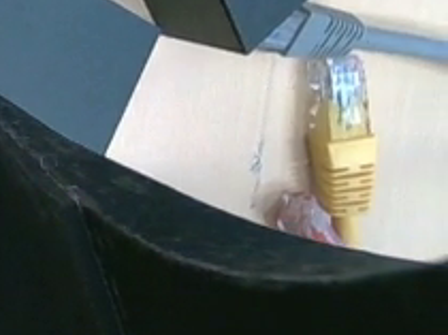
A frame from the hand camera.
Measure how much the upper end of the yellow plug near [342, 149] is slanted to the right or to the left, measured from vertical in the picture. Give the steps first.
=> Ends: upper [340, 56]; lower [344, 244]
Result: Left by 1°.
